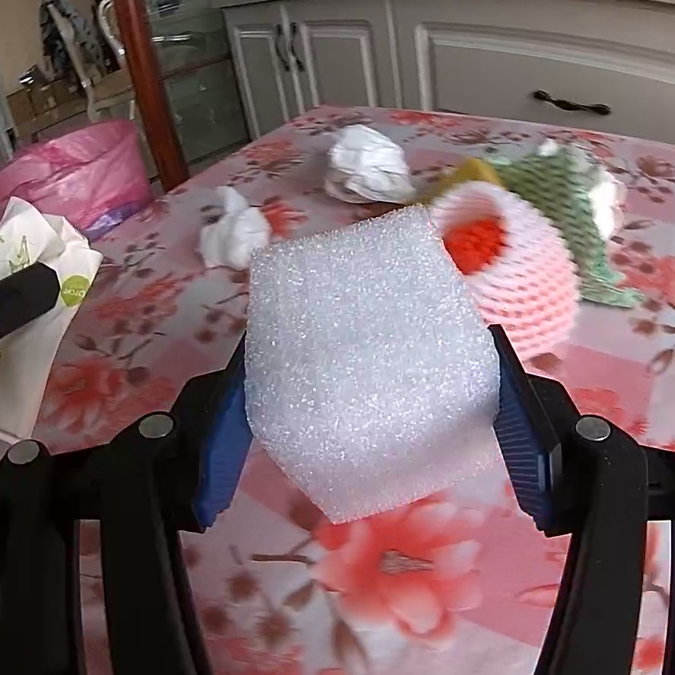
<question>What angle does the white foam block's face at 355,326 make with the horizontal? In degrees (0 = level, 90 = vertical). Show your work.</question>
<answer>Normal (right, down, forward): [-0.11, -0.57, -0.81]
Up: [-0.17, -0.69, -0.70]
Result: 10 degrees</answer>
